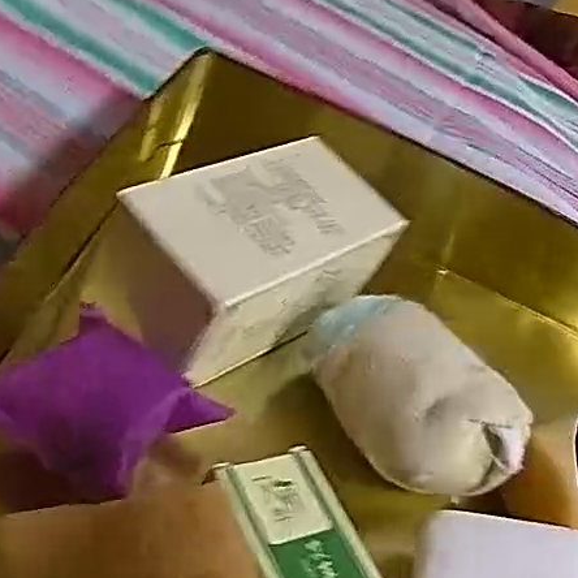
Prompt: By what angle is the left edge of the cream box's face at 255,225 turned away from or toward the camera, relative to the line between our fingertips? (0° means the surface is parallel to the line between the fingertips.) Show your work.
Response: Normal (right, down, forward): (0.41, -0.62, -0.67)
Line between the fingertips: (1.00, 0.00, 0.07)
Result: toward by 21 degrees

